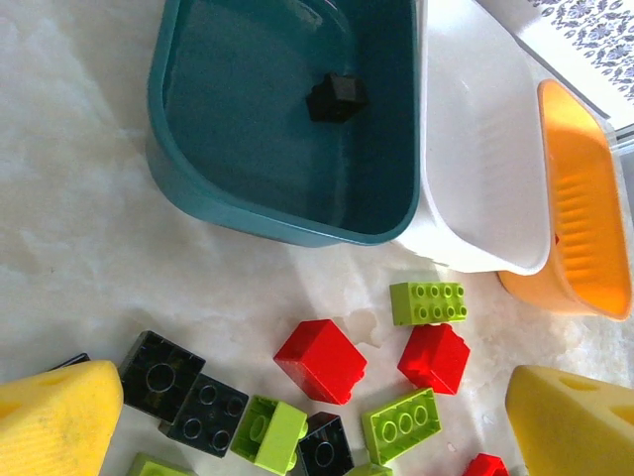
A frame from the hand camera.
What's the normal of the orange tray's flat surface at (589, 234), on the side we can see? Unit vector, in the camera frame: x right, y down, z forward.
[-0.75, -0.31, -0.58]

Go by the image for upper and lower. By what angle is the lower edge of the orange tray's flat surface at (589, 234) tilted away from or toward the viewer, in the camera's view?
19 degrees toward

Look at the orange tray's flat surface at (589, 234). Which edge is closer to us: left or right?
right

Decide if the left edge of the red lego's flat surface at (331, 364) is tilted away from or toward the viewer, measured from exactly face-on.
toward

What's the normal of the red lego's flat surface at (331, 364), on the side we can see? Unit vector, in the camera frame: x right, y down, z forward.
[0.55, -0.22, -0.81]

